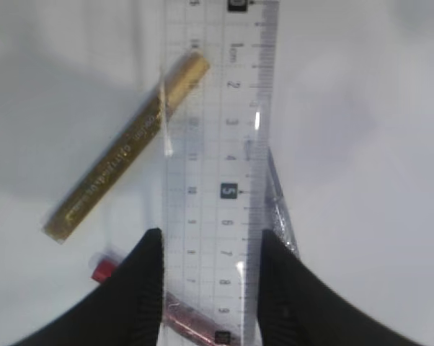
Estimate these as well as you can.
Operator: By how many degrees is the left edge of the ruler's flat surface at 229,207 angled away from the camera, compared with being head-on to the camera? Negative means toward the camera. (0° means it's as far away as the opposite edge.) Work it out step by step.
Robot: Normal (right, down, forward): x=-0.07, y=0.28, z=-0.96
Result: 2
